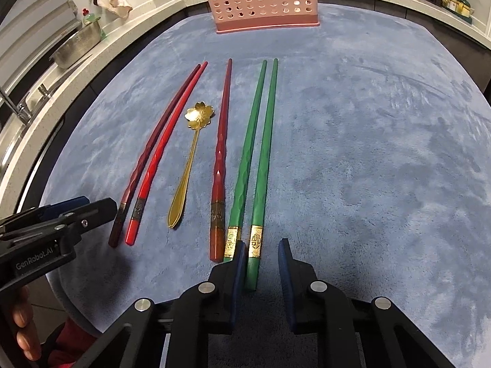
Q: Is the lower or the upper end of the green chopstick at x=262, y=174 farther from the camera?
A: upper
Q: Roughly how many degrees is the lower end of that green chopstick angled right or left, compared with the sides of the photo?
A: 6 degrees left
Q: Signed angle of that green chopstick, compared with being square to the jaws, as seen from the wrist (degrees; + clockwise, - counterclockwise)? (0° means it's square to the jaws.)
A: 7
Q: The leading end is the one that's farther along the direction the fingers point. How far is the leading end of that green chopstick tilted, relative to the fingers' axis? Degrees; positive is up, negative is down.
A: 49
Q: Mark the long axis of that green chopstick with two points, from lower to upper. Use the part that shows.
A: x=250, y=290 and x=276, y=58
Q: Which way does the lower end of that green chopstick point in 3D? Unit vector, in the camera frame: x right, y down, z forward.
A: [-0.13, 0.87, -0.47]
